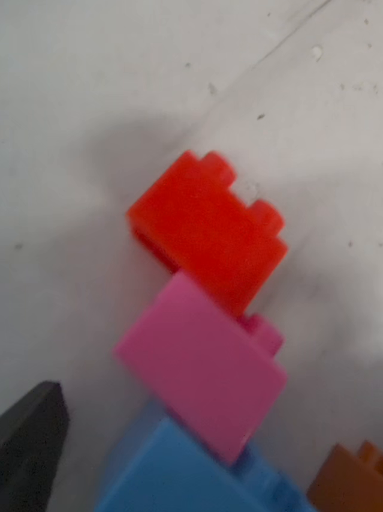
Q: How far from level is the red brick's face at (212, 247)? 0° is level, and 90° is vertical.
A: 2 degrees
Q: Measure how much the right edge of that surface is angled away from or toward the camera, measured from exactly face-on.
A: 7 degrees away
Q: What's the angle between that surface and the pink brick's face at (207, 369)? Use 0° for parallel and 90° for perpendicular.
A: 2 degrees
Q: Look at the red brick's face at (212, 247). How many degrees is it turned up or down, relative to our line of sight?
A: 5 degrees up
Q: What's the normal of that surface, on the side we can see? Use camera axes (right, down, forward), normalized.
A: x=0.07, y=-0.08, z=-0.99
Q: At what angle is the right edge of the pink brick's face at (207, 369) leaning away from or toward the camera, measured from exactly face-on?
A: 6 degrees away
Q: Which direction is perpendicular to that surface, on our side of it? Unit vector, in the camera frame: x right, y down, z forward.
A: x=0.07, y=-0.05, z=-1.00
